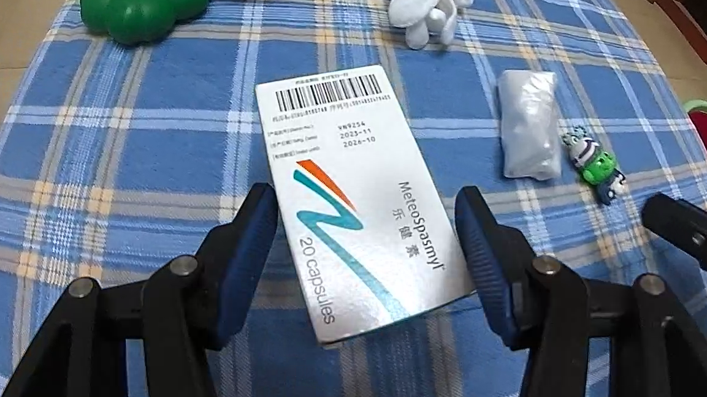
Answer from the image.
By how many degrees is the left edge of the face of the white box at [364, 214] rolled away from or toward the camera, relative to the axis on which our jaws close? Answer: 7 degrees toward
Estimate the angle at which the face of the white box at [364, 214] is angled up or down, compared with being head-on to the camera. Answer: 18 degrees up
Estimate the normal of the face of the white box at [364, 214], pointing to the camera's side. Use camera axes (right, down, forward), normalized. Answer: (0.10, -0.35, -0.93)
